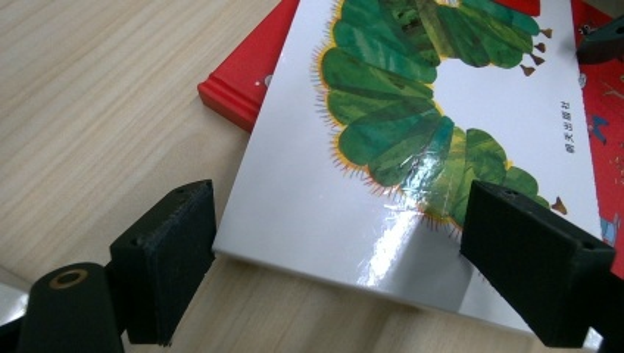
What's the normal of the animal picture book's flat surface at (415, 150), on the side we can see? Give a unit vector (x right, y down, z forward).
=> x=0.14, y=-0.33, z=-0.93
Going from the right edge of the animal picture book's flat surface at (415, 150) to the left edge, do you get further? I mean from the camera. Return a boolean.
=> False
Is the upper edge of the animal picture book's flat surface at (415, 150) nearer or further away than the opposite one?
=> Further away.
